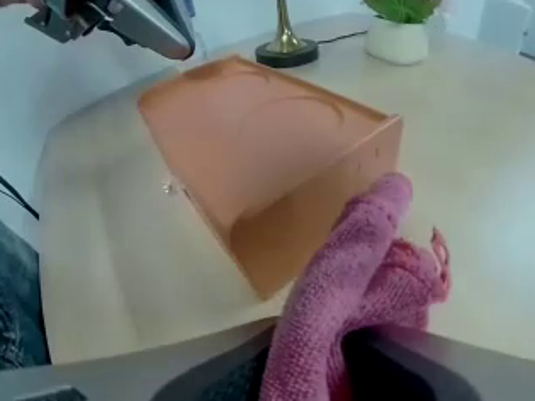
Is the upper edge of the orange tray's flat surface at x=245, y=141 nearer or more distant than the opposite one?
More distant.
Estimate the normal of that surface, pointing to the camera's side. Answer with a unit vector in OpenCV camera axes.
x=-0.22, y=-0.65, z=-0.73
